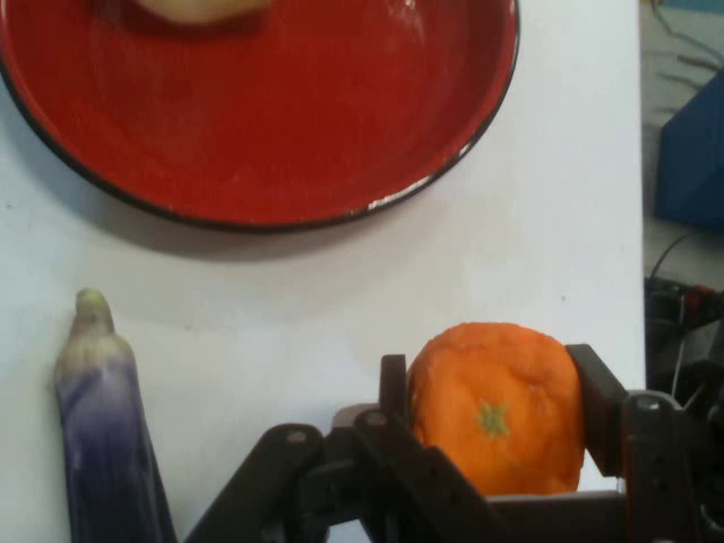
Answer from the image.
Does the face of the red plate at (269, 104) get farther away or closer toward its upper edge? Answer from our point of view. farther away
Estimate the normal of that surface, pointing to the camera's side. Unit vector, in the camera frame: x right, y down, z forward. (0.13, -0.29, -0.95)
